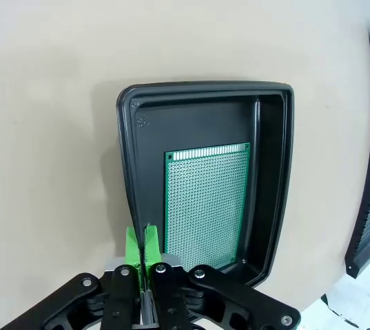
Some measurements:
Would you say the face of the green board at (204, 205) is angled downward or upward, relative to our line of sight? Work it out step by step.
Normal (right, down, forward): (0.48, 0.26, -0.84)
Result: down
